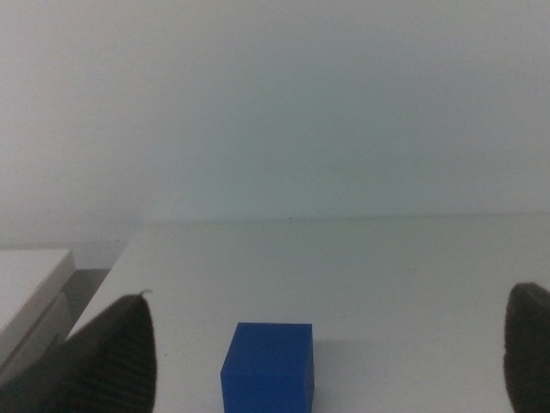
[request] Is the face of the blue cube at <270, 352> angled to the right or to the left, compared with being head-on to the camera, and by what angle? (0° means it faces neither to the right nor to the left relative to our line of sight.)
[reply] 6° left.
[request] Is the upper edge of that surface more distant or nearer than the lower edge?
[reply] More distant.
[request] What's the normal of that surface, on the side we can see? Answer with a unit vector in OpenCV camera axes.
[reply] (-0.06, -0.91, -0.40)
